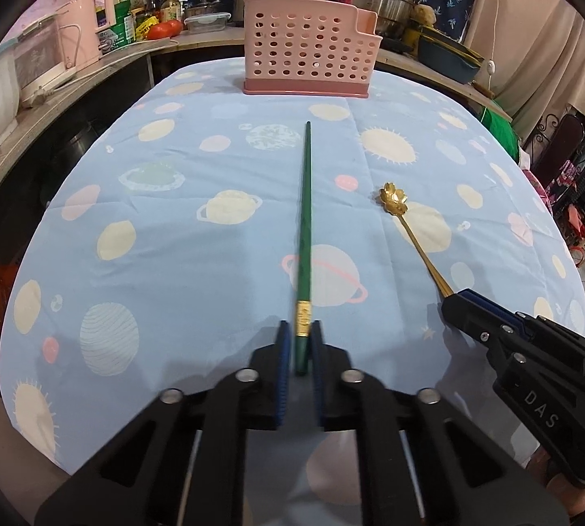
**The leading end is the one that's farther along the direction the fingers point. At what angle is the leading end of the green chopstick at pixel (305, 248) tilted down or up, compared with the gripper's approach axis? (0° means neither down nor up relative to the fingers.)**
up by 44°

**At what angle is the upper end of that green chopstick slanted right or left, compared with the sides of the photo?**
right by 2°

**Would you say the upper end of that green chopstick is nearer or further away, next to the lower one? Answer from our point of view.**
further away

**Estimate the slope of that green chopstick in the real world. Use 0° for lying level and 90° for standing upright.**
1°

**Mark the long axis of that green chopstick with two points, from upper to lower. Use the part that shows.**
(307, 121) and (301, 376)

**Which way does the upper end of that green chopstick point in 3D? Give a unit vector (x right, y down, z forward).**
[0.05, -0.86, 0.51]

